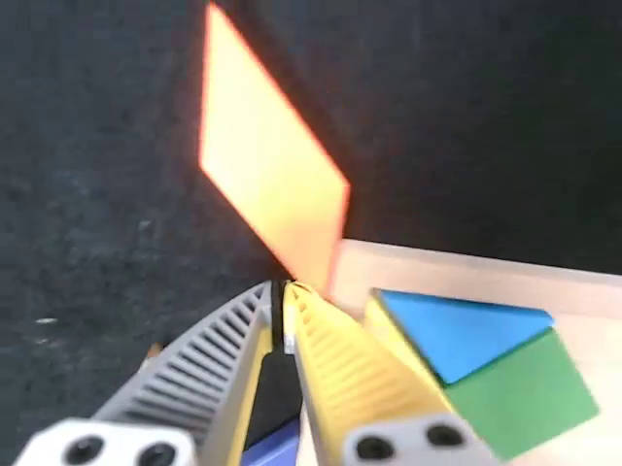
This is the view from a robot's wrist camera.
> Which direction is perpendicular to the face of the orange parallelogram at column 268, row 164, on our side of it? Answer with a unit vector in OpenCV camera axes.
(0.01, 0.31, -0.95)
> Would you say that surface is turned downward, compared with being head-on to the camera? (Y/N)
Y
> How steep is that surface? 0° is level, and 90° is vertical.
3 degrees.
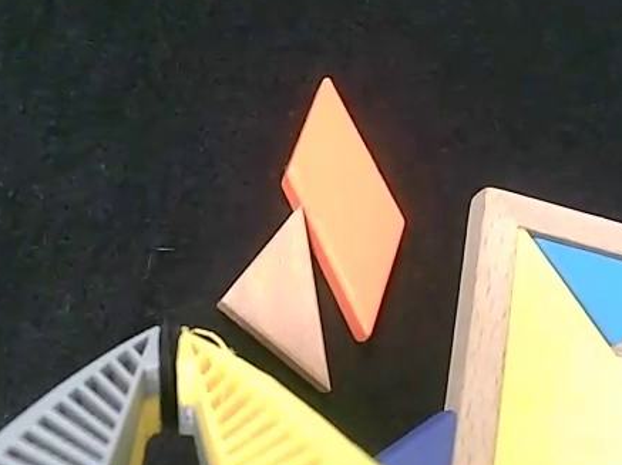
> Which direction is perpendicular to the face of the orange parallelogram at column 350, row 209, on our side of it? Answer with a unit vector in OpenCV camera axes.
(0.32, -0.33, -0.89)
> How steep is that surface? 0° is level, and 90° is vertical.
3 degrees.
